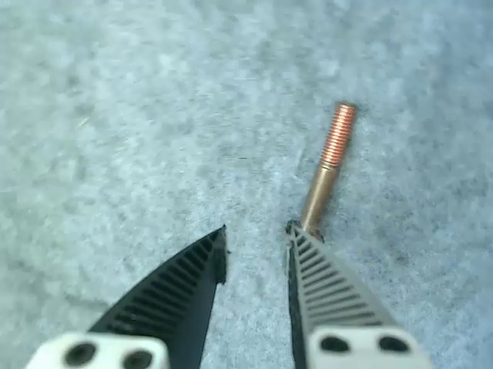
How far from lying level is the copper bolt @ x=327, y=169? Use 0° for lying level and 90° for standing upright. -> 4 degrees
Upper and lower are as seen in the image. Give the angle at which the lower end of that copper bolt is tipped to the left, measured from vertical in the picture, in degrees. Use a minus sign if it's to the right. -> 18
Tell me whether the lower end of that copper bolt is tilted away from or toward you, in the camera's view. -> away
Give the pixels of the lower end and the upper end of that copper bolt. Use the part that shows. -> x=306, y=232 and x=348, y=103
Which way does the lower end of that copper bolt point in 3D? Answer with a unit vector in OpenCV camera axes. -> (-0.22, 0.91, 0.36)
